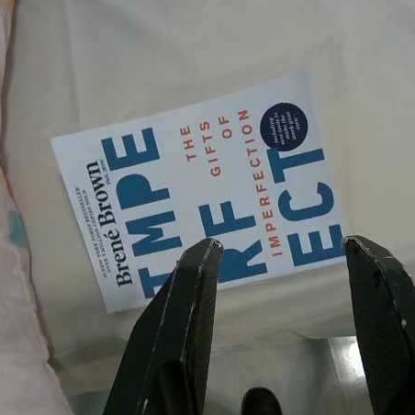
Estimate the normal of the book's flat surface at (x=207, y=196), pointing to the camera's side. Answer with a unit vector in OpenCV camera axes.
(-0.16, 0.07, -0.98)
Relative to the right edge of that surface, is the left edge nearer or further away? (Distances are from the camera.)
further away
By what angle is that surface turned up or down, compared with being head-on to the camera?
2° down
